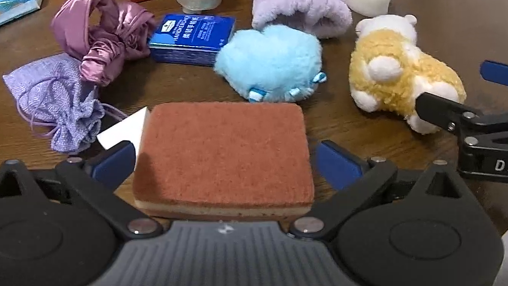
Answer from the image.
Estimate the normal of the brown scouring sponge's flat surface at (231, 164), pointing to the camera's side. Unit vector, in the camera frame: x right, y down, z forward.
(-0.02, -0.59, -0.81)

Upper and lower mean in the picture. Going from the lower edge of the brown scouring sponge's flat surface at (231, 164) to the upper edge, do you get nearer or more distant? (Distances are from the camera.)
More distant.

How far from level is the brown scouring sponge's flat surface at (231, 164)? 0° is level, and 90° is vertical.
2°.

